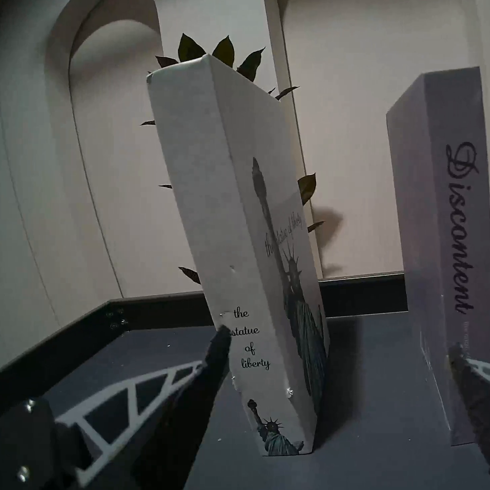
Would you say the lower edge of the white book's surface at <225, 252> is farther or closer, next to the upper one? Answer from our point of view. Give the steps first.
Normal (right, down, forward): [-0.33, 0.26, -0.91]
Result: farther
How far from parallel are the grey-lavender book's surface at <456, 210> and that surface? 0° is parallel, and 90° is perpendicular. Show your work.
Normal (right, down, forward): [-0.31, 0.26, -0.91]
Other normal: [-0.33, 0.26, -0.91]
Result: 1 degree
